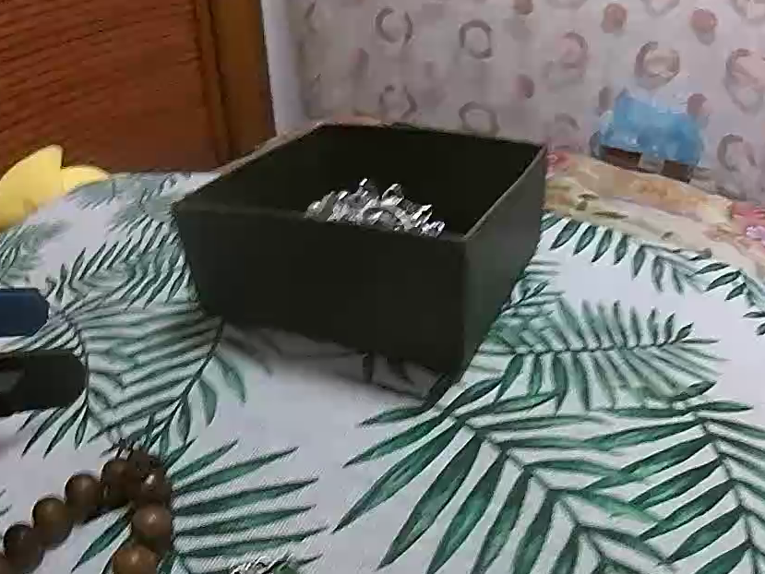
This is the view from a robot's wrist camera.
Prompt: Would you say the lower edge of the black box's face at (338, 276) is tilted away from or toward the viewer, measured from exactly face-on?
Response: Away.

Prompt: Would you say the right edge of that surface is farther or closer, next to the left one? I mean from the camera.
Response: Closer.

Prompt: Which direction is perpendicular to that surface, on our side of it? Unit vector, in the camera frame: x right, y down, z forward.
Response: (-0.44, 0.49, -0.75)

